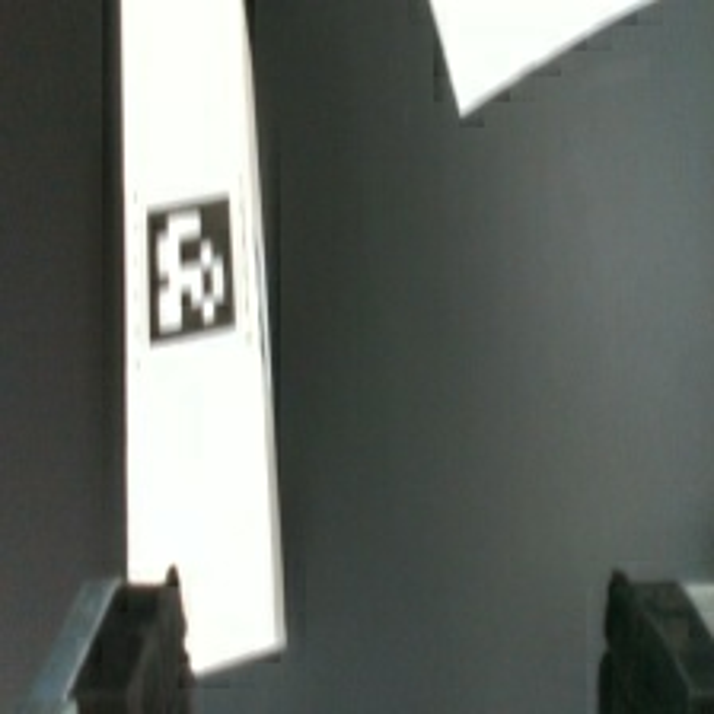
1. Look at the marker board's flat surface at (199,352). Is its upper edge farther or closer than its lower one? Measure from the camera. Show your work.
Normal (right, down, forward): x=0.06, y=-0.31, z=-0.95
Result: farther
